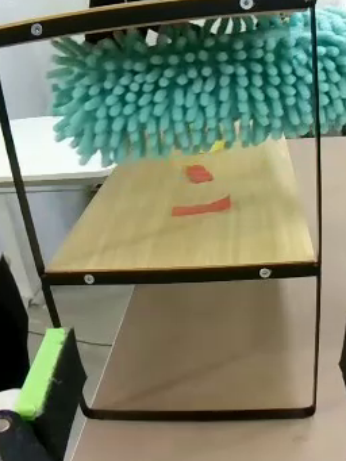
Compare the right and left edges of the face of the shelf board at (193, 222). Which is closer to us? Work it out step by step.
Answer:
Normal (right, down, forward): [-0.13, -0.88, -0.46]
Result: Right
